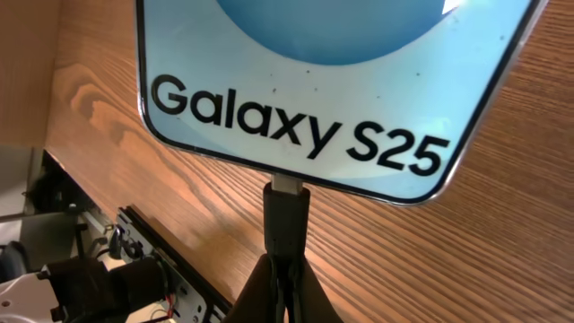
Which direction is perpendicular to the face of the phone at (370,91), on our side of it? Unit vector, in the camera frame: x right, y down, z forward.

x=-0.22, y=0.41, z=-0.89

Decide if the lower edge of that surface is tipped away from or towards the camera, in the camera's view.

away from the camera

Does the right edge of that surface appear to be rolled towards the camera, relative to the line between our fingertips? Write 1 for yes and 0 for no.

1

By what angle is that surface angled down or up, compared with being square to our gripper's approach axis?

0°

